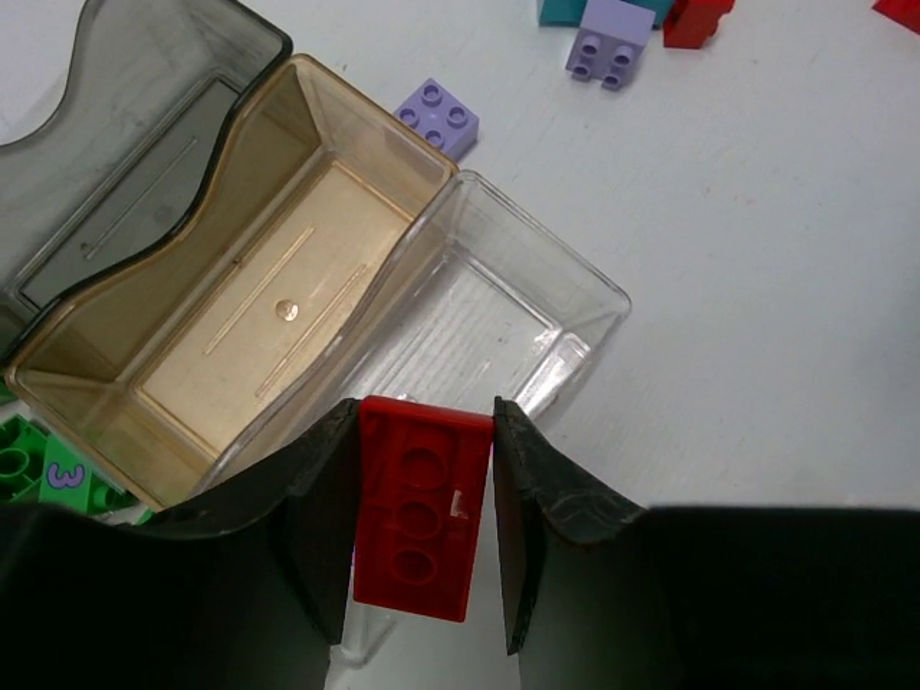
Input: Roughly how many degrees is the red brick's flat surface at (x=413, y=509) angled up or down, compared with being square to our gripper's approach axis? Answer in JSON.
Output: {"direction": "up", "degrees": 39}
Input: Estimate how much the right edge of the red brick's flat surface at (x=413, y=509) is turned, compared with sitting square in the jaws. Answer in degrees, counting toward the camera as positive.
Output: 1
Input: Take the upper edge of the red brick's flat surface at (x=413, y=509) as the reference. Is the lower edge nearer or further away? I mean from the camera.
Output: further away
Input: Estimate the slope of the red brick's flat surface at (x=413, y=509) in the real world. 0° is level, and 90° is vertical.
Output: 20°
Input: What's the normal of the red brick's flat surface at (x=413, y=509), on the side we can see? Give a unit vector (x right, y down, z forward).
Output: [0.00, 0.19, -0.98]
